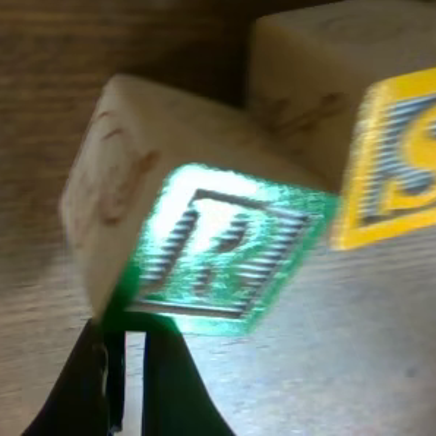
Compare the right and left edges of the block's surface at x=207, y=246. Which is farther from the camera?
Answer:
Right.
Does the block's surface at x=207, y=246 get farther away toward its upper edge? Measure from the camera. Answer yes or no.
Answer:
No.
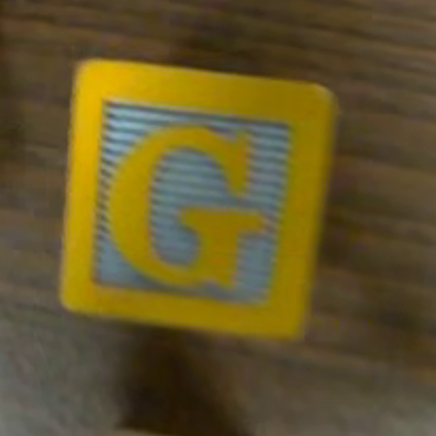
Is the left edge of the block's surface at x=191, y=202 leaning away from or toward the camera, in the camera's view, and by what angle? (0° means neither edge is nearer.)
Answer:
8 deg away.
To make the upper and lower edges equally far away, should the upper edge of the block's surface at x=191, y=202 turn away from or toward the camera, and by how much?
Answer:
Turn it 2 deg away from the camera.
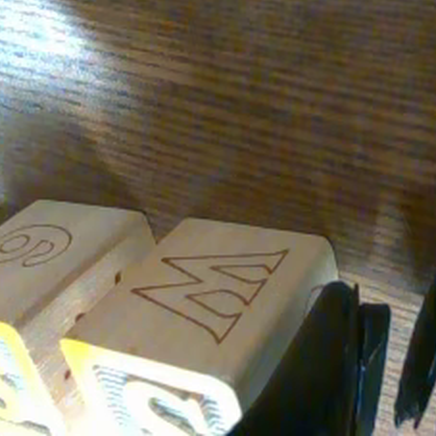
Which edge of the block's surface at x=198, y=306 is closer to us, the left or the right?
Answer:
Right.
